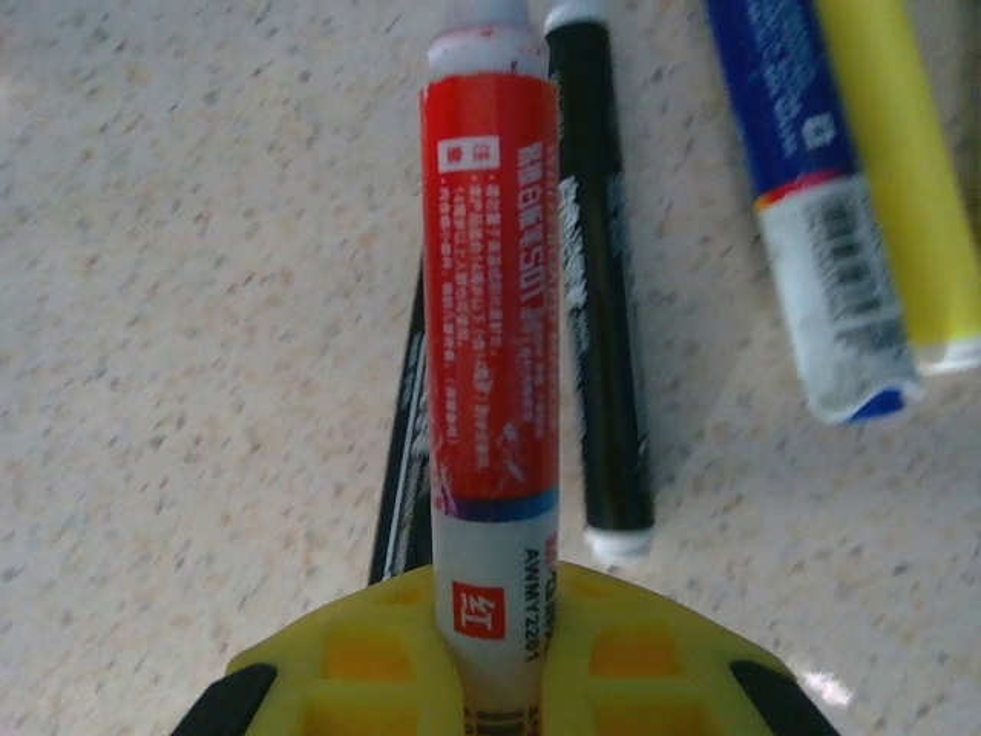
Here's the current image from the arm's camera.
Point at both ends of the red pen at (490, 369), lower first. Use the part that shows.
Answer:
(494, 735) and (486, 0)
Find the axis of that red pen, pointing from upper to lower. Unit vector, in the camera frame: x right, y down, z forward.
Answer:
(0.01, 0.99, 0.11)
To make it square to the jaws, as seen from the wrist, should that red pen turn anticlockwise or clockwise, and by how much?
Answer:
0°.
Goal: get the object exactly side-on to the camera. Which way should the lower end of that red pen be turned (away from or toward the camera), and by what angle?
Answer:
Turn it toward the camera by 9°.
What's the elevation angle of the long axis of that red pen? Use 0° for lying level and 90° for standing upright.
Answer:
4°.
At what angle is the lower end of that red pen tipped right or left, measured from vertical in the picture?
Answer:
Right by 1°.
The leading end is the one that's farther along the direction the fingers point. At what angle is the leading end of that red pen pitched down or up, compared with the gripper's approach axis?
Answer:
Up by 71°.
